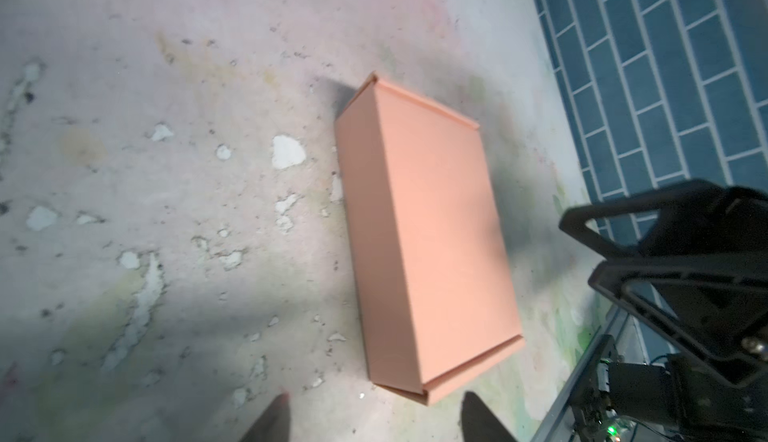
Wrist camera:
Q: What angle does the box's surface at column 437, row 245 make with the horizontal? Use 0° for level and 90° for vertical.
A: 1 degree
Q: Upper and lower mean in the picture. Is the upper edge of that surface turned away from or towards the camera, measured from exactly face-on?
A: Away from the camera
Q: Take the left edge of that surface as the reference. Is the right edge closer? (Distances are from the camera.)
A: No
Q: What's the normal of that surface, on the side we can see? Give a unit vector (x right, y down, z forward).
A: x=0.63, y=-0.27, z=-0.73
